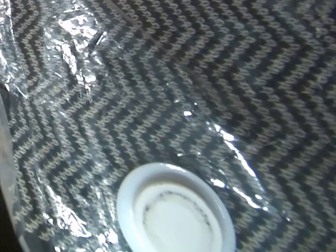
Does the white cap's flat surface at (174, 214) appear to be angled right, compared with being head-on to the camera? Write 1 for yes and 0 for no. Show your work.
Normal (right, down, forward): x=0.30, y=-0.03, z=-0.95
Result: 1
